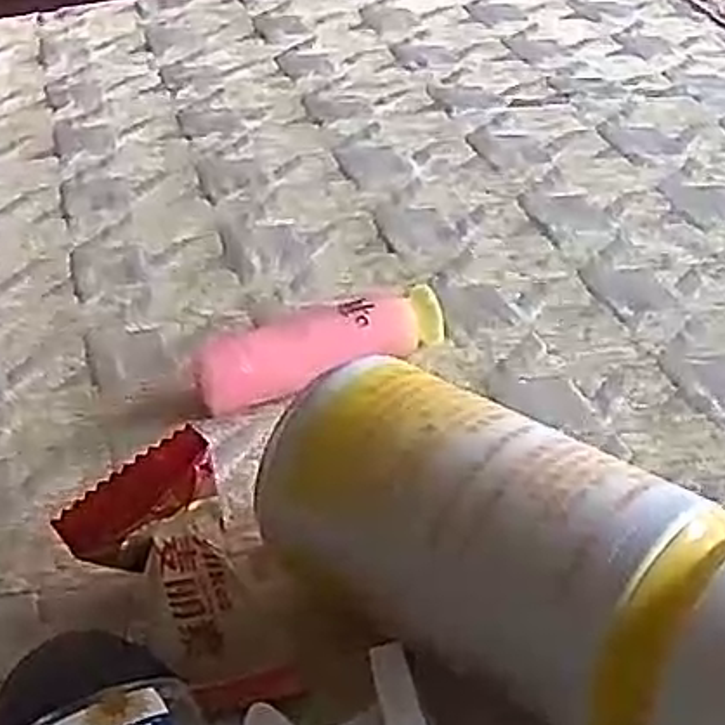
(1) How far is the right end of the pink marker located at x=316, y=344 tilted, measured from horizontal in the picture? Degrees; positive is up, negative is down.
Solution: 19
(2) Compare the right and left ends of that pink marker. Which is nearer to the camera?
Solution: The left end.
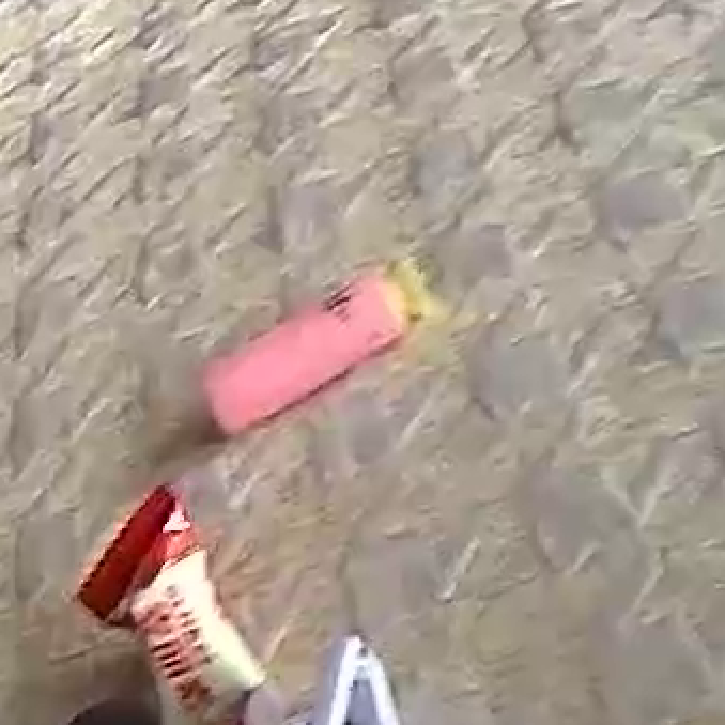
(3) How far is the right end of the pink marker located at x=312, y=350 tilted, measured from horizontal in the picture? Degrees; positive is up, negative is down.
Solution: 31
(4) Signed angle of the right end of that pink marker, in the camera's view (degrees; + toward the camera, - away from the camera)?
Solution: 3
